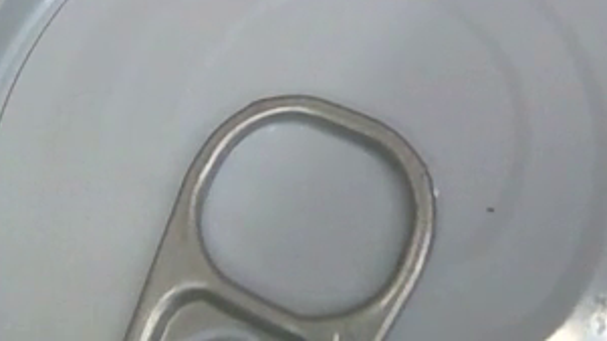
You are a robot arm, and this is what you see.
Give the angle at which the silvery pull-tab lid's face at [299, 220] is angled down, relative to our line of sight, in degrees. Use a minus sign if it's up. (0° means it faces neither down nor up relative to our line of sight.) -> -20
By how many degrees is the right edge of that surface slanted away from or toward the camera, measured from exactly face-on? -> 6° toward
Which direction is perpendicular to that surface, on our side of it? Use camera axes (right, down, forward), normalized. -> [-0.10, -0.39, -0.92]
